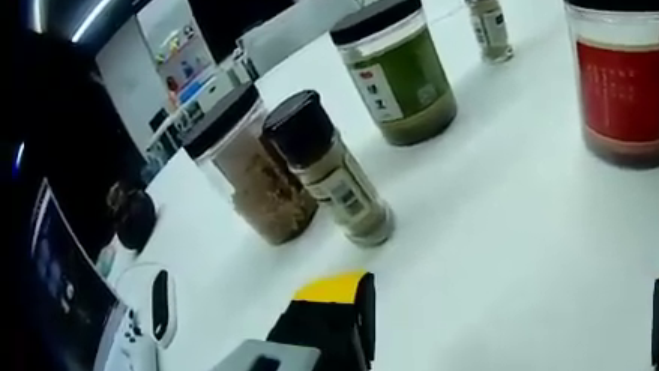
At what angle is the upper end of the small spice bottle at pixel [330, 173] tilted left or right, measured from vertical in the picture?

Left by 36 degrees

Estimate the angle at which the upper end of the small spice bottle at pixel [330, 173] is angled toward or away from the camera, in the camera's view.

Toward the camera by 29 degrees

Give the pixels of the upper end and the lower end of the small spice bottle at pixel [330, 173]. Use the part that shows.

[283, 101] and [385, 240]

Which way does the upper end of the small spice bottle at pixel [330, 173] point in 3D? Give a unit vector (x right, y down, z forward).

[-0.55, -0.68, -0.48]

